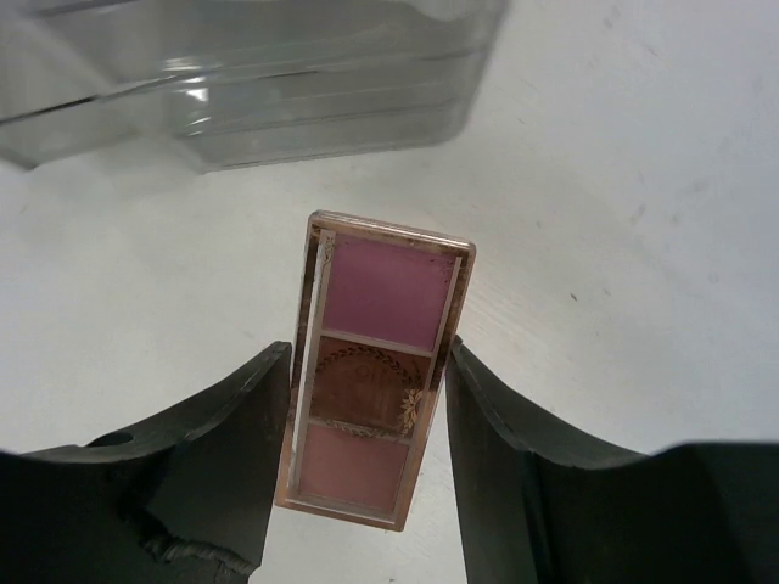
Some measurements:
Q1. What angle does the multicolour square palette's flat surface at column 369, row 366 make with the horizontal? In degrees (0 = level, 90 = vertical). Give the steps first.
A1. Normal (right, down, forward): [-0.04, 0.27, -0.96]
Up: [-0.01, -0.05, -1.00]
Result: 19 degrees.

